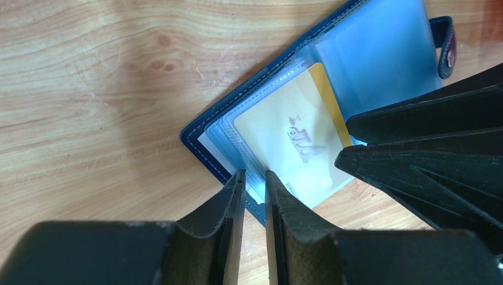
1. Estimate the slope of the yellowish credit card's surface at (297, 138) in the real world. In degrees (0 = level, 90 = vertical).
6 degrees.
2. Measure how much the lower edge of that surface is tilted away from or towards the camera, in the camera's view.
23 degrees away from the camera.
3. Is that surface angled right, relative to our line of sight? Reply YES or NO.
YES
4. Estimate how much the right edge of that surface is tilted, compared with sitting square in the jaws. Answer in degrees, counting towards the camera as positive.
-17
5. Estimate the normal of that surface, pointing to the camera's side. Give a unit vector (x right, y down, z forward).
(0.29, 0.37, -0.88)
